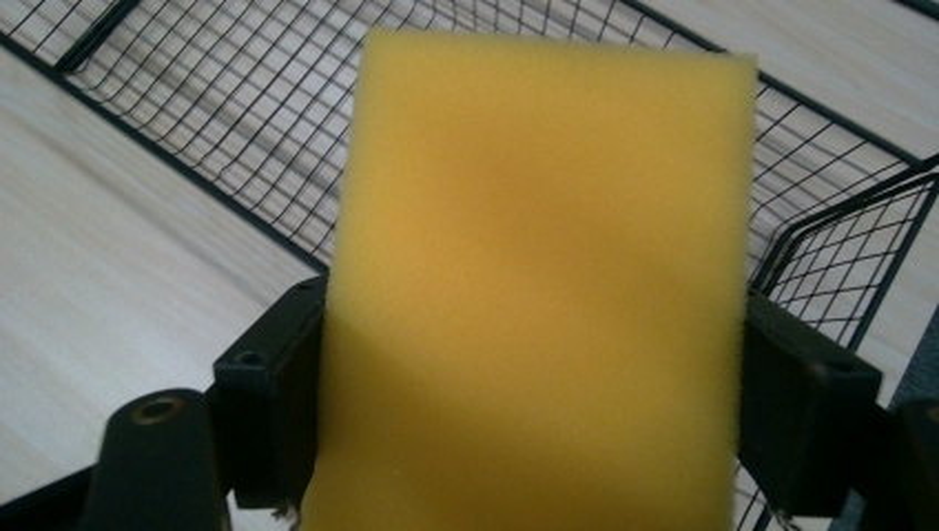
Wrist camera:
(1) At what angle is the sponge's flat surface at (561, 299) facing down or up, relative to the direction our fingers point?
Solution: Up by 20°
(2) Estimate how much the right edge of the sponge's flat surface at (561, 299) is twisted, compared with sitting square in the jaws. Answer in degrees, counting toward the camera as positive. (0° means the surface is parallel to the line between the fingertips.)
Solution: 4
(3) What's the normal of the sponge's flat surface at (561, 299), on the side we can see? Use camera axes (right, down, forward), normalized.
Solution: (-0.05, -0.04, -1.00)
